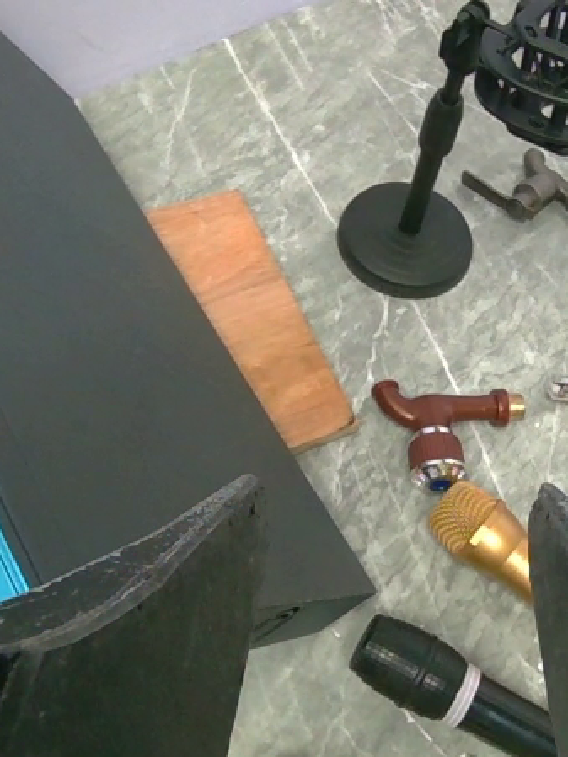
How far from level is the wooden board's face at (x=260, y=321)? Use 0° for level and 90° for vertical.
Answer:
1°
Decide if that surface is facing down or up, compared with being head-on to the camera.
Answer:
Up
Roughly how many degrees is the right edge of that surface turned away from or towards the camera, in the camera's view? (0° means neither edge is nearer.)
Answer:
2° away
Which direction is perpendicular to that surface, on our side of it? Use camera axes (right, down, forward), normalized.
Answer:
x=0.05, y=-0.48, z=-0.87
